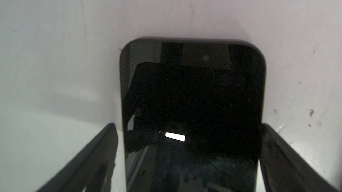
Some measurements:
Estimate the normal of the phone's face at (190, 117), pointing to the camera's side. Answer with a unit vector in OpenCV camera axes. (-0.15, 0.47, -0.87)
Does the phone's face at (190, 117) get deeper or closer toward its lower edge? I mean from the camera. Deeper
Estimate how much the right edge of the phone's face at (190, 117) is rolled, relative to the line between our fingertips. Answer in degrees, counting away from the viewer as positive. -4
